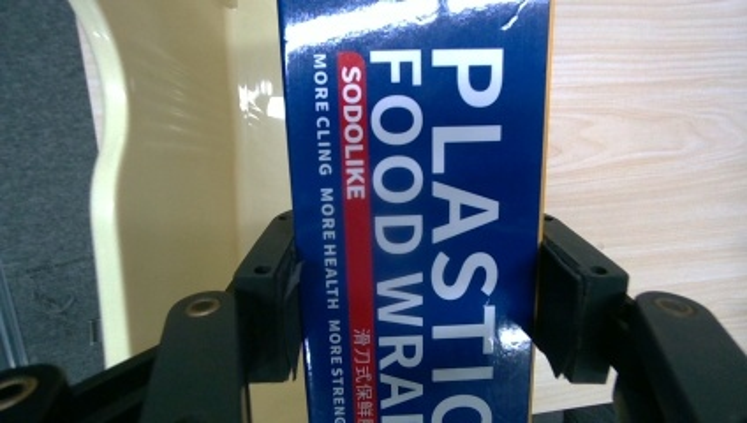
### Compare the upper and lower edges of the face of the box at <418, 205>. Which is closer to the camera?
the upper edge

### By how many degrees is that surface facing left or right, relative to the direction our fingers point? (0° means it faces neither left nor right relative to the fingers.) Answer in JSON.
{"direction": "right", "degrees": 2}

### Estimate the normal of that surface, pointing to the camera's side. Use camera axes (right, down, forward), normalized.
x=0.04, y=0.18, z=-0.98

